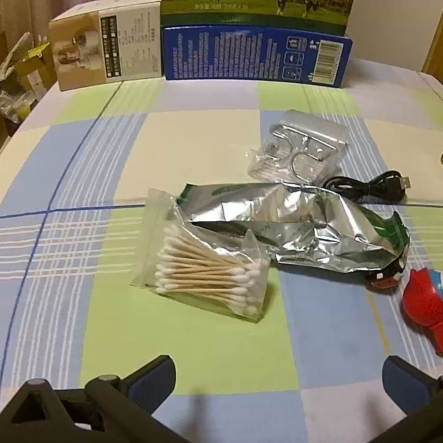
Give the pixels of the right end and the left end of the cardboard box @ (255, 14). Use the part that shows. (348, 25) and (160, 17)
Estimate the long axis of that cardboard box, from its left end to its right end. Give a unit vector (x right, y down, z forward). x=1.00, y=-0.02, z=-0.01
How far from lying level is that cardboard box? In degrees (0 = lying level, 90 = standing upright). 1°
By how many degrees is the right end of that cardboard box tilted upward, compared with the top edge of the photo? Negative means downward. -2
